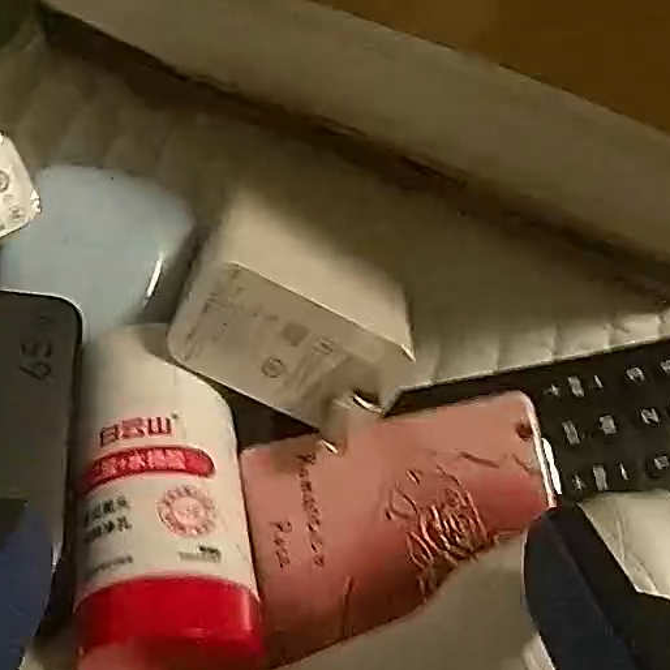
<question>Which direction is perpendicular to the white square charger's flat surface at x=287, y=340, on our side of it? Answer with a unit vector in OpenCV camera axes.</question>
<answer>[-0.01, 0.45, -0.89]</answer>
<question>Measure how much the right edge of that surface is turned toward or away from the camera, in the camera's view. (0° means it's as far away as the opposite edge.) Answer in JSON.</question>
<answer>{"direction": "toward", "degrees": 4}</answer>
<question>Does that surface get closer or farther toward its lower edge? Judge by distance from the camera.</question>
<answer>Farther.</answer>
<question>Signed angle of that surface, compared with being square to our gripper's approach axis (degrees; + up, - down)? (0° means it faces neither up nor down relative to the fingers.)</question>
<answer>-9</answer>
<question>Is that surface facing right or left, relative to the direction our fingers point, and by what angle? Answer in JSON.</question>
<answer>{"direction": "left", "degrees": 3}</answer>
